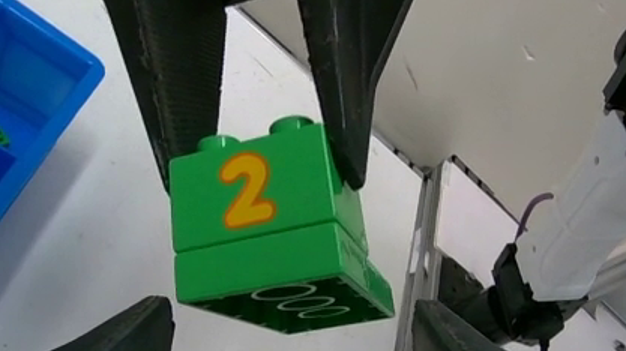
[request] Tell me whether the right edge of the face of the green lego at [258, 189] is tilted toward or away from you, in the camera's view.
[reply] Toward me.
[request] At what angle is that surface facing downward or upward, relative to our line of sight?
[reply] 19 deg upward.
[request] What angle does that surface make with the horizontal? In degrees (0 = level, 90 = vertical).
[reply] 58 deg.
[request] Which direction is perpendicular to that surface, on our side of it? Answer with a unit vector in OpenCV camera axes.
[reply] x=-0.26, y=-0.33, z=-0.91
